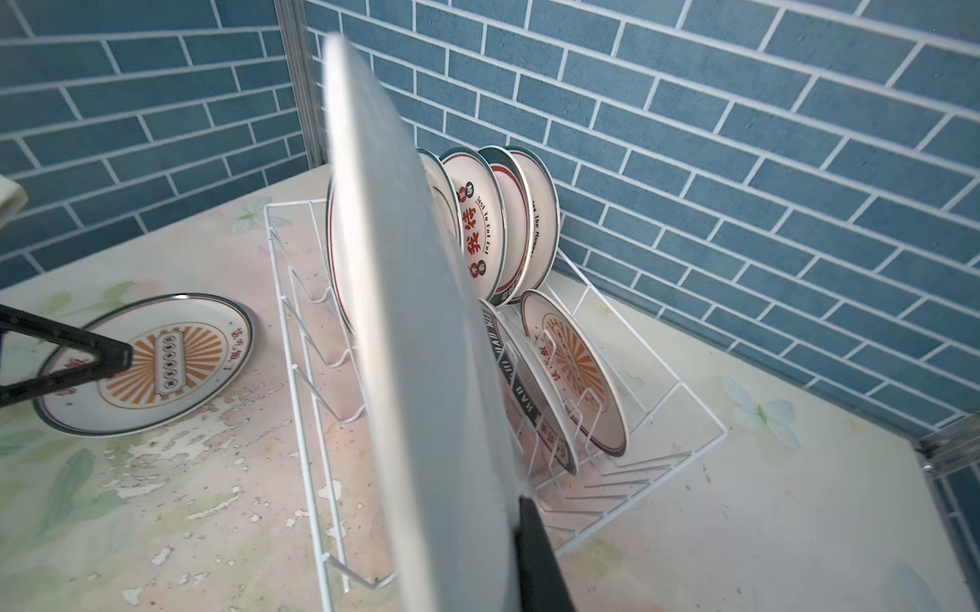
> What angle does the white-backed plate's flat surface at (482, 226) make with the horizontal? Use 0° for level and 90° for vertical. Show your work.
Normal (right, down, forward): [-0.81, 0.11, -0.57]
Up: [0.15, -0.72, -0.68]
Result: 79°.
